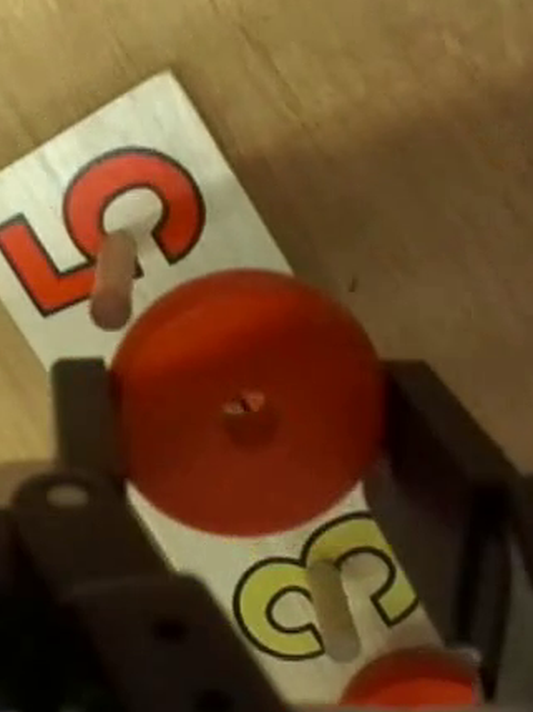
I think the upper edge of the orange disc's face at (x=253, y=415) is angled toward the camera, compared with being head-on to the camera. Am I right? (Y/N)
Y
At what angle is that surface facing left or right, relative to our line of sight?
right by 5 degrees
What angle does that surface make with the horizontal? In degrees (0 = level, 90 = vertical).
11 degrees
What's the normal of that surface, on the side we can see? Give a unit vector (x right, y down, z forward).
(0.10, 0.12, -0.99)
